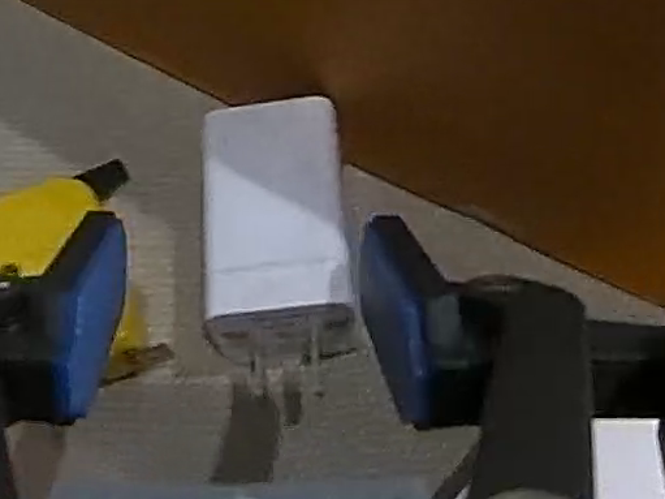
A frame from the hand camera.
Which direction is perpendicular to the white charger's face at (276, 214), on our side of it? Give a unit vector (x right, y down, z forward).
(-0.15, -0.45, -0.88)
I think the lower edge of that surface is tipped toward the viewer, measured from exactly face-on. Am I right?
Yes.
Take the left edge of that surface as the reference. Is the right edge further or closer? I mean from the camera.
Closer.
